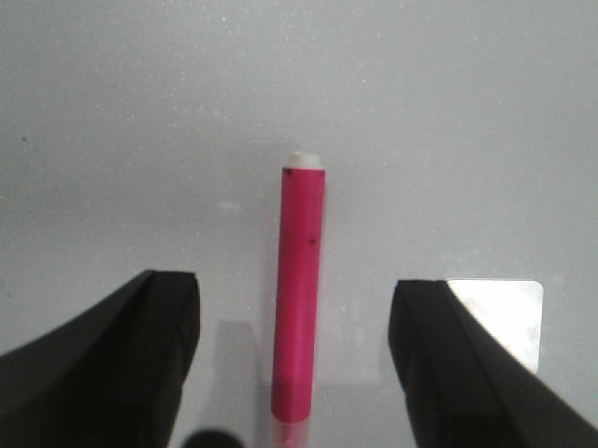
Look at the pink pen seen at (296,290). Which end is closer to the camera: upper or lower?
the upper end
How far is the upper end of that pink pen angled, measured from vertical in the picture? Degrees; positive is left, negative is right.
-3
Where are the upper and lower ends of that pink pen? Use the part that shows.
(304,153) and (286,447)
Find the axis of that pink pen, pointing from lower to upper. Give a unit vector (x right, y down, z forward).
x=0.06, y=-0.99, z=-0.15
